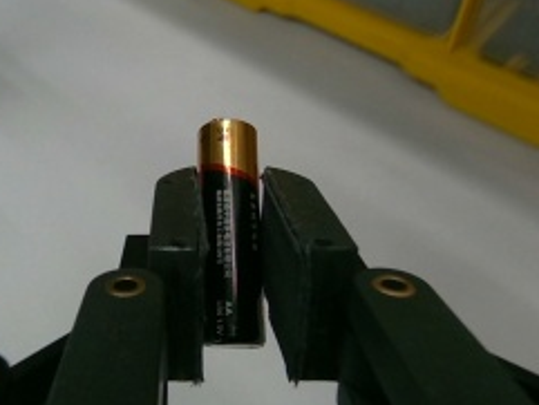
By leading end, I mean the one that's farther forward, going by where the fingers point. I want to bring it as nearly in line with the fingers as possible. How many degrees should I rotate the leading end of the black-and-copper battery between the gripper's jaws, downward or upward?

turn it 45° down

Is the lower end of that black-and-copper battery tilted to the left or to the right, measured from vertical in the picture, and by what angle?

3° right

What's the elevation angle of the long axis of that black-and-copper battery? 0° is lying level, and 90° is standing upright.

11°

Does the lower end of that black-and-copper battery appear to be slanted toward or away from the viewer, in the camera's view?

toward

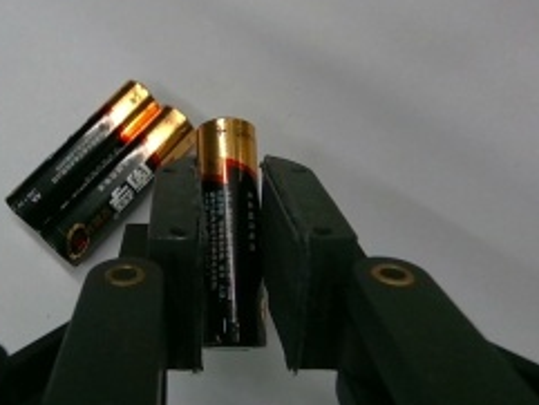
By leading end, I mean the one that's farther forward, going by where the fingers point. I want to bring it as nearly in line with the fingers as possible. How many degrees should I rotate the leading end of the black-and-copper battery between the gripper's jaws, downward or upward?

turn it 53° down

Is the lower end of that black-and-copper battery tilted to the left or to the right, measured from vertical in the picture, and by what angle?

3° right

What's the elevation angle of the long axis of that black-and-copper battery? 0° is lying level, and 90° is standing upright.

7°

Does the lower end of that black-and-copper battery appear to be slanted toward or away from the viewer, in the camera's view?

toward

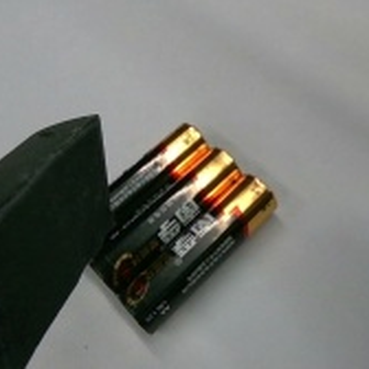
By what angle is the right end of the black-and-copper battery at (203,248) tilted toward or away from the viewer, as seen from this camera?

4° away

